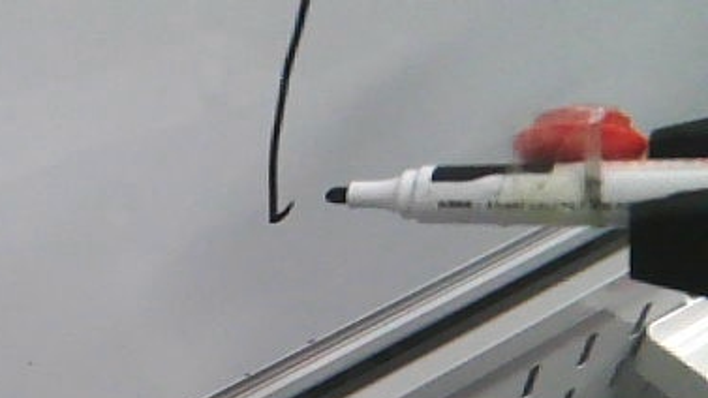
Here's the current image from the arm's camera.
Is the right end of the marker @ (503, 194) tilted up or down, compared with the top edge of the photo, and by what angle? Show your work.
Ends: right (706, 193); left (325, 196)
Result: 0°.
